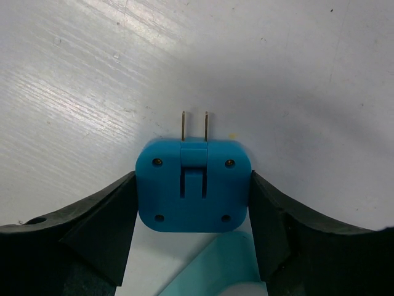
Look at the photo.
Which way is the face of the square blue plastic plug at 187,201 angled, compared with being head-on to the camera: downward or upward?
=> Downward.
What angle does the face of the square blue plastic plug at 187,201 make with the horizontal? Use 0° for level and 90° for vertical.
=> 1°.
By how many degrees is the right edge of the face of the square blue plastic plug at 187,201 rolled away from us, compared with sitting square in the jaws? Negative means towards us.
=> 2
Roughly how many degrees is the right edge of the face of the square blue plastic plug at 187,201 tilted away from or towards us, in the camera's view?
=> Towards us by 2°.
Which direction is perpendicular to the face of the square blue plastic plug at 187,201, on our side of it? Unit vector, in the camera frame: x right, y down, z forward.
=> (0.00, 0.35, -0.94)
